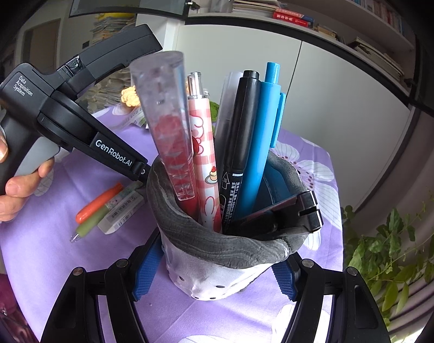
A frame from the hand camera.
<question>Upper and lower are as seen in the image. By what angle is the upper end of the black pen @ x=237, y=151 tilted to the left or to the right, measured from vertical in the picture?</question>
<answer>Right by 10°</answer>
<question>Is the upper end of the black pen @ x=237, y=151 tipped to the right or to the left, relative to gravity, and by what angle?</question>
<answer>Left by 6°</answer>
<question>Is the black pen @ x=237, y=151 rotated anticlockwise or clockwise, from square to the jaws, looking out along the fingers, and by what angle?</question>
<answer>Clockwise by 8°</answer>
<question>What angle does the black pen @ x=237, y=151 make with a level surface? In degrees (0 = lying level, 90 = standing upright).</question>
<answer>73°</answer>
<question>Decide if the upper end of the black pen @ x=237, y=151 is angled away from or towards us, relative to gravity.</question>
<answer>Away</answer>
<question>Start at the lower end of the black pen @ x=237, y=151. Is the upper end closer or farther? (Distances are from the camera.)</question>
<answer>Closer</answer>
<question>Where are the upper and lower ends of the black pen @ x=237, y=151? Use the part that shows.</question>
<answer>x=251, y=70 and x=221, y=233</answer>
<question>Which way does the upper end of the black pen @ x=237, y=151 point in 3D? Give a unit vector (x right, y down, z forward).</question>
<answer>x=0.14, y=-0.92, z=-0.36</answer>
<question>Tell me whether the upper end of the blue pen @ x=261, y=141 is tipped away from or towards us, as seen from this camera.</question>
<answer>Towards</answer>
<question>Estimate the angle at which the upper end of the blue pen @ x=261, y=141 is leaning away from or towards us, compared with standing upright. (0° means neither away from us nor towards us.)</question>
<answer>Away by 11°</answer>
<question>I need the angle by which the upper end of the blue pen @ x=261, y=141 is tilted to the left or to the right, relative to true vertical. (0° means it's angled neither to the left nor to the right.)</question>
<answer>Left by 6°</answer>
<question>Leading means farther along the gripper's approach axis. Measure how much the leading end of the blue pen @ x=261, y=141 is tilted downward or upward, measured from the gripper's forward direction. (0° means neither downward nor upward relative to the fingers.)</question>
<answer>Down by 75°</answer>
